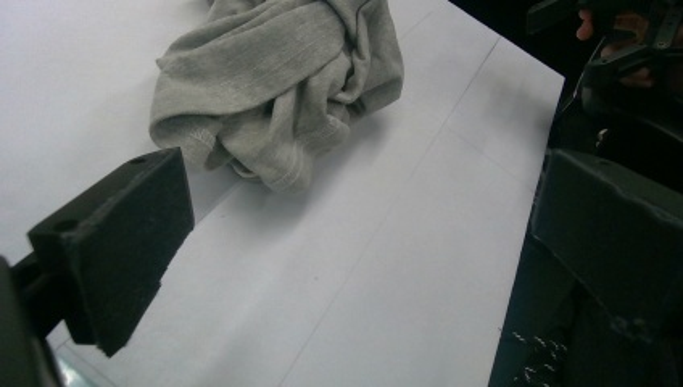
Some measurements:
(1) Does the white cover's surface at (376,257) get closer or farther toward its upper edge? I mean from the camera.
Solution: farther
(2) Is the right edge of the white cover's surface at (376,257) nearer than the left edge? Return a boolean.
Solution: false
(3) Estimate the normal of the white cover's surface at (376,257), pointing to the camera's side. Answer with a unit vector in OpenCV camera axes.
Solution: (0.35, -0.51, -0.79)
